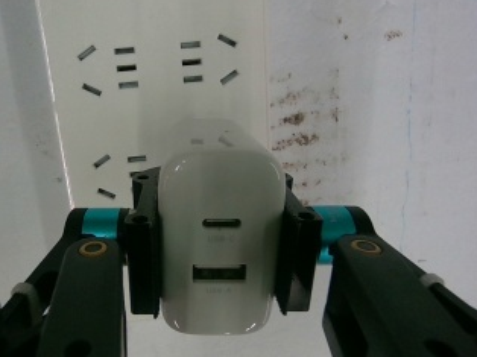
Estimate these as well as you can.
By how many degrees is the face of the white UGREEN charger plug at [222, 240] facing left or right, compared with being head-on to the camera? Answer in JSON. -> {"direction": "right", "degrees": 9}
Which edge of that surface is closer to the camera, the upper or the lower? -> The upper edge.
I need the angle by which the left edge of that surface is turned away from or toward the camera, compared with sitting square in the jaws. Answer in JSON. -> {"direction": "none", "degrees": 0}
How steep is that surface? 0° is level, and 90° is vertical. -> 3°.
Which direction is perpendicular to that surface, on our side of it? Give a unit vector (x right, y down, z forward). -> (0.19, 0.28, -0.94)
